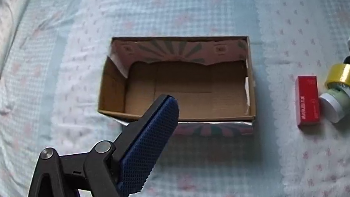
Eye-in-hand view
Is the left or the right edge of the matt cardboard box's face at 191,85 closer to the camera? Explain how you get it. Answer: Normal (right, down, forward): (-0.29, -0.29, -0.91)
Result: right
